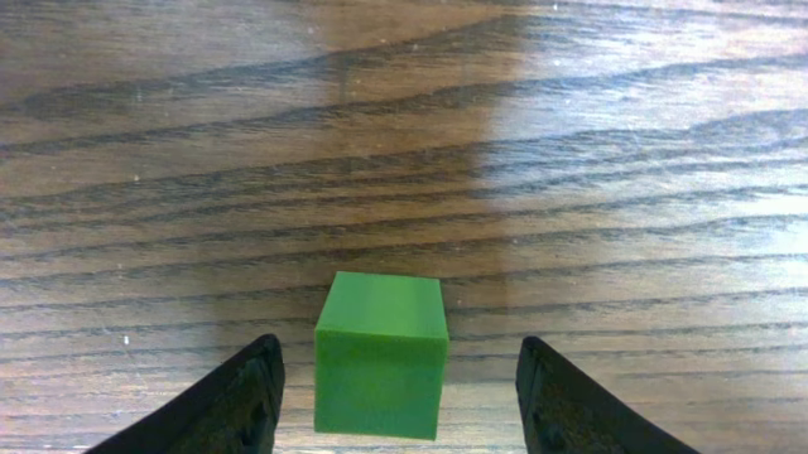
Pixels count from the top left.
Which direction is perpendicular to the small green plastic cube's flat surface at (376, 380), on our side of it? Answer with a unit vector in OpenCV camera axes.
x=-0.01, y=0.29, z=-0.96
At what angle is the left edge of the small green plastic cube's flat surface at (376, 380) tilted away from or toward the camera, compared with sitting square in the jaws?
4° toward
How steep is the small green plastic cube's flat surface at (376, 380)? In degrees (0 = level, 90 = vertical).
2°
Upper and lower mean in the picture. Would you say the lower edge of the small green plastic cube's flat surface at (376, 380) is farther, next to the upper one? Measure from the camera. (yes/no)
yes
